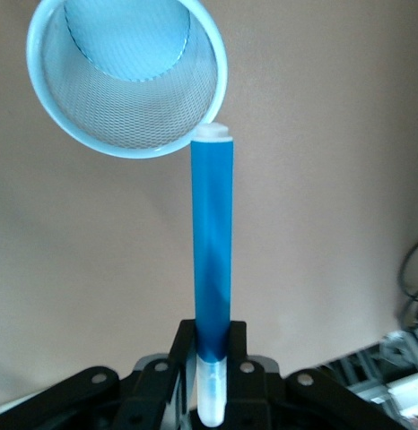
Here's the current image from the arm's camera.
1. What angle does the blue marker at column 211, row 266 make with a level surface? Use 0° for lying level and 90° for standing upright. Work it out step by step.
Ends: upper column 213, row 123; lower column 210, row 426
Axis, lower to upper (right, down, forward): x=0.00, y=-0.93, z=-0.37
Up: x=0.19, y=0.68, z=-0.71
Result: 22°
